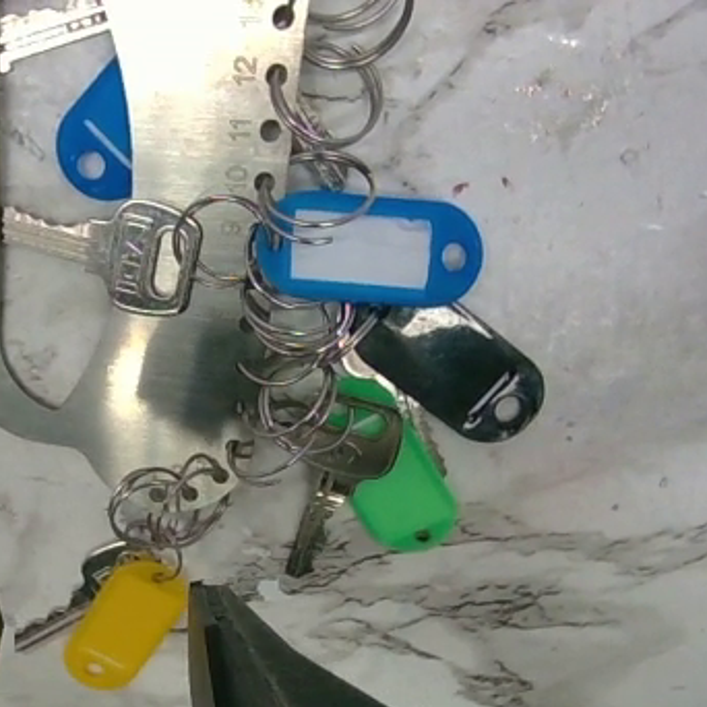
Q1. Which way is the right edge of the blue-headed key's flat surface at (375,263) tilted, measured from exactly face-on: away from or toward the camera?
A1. Away.

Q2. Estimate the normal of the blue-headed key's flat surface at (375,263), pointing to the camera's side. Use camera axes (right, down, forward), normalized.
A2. (0.27, -0.02, -0.96)

